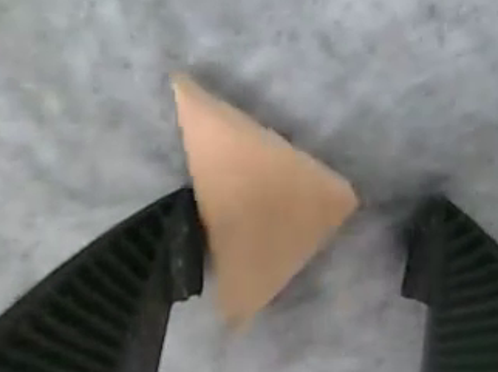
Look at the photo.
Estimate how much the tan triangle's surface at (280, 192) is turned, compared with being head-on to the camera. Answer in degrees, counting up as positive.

-32

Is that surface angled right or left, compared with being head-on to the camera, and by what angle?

4 degrees right

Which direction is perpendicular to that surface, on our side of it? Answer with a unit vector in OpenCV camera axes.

[0.01, 0.51, -0.86]

